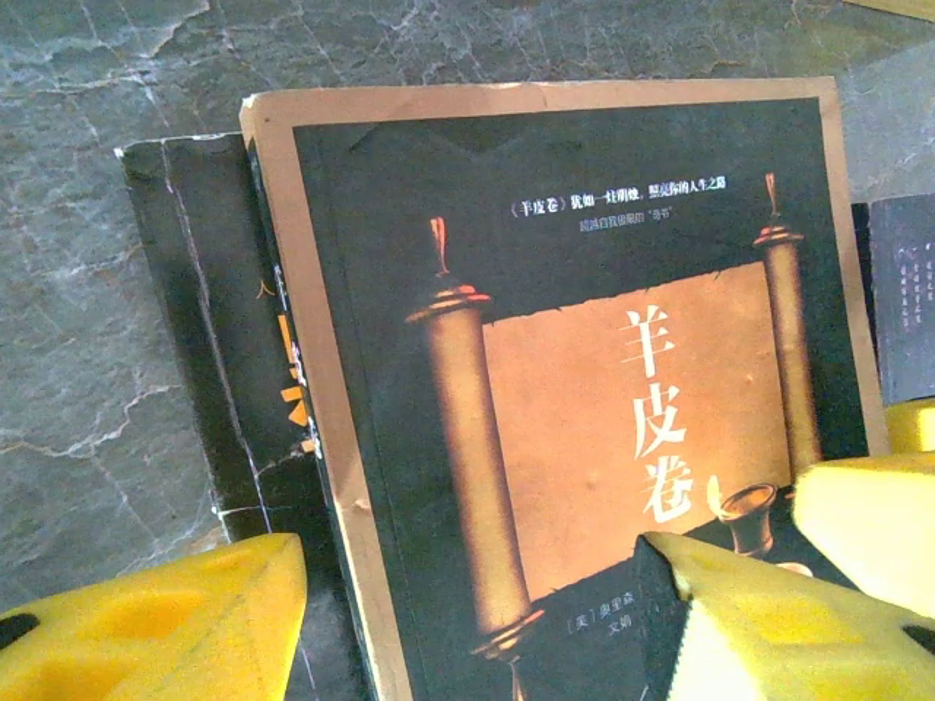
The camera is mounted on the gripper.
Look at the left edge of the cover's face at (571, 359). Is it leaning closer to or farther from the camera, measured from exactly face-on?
Closer.

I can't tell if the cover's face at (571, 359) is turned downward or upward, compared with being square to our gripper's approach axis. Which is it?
Up.

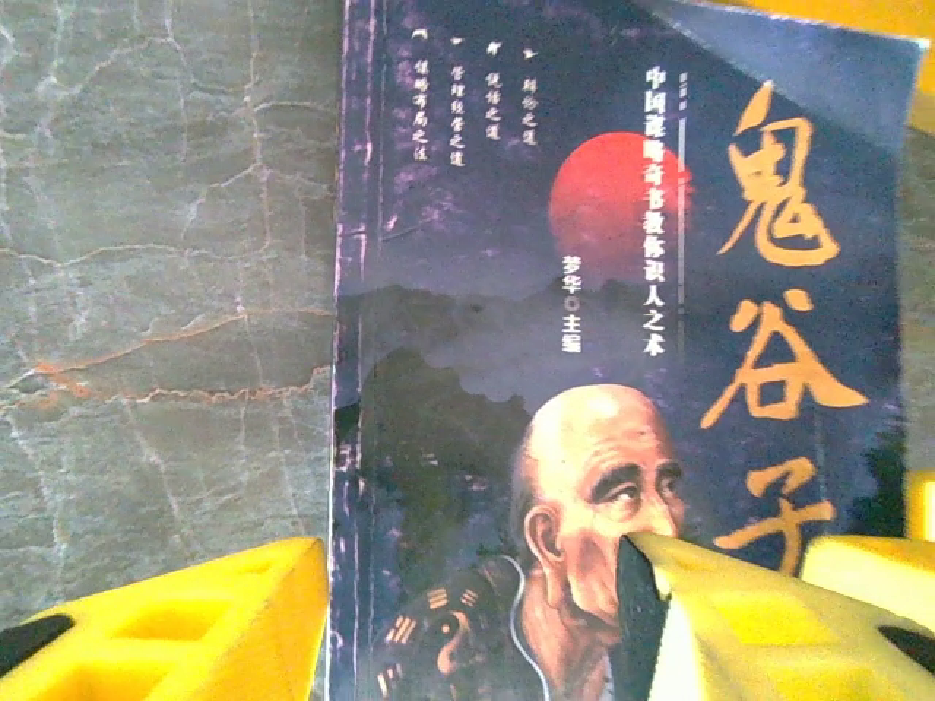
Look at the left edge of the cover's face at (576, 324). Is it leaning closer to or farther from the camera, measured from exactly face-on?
Closer.

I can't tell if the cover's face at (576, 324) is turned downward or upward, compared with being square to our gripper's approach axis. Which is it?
Up.

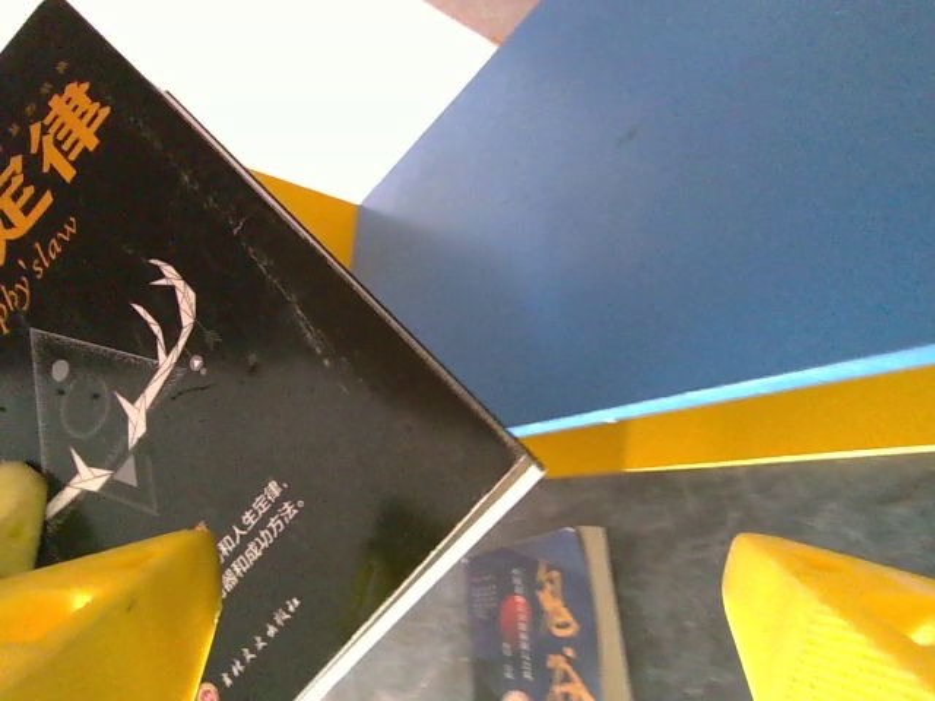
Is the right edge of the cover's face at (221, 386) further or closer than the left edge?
Closer.

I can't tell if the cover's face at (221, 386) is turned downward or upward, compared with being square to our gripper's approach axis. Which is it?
Up.

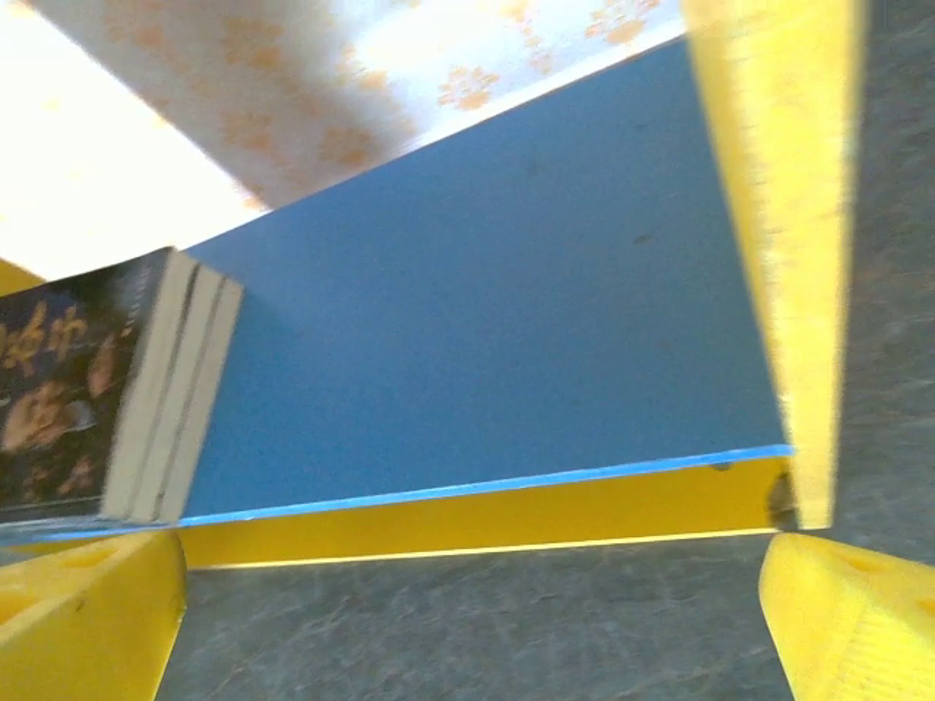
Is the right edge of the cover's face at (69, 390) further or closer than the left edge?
Closer.

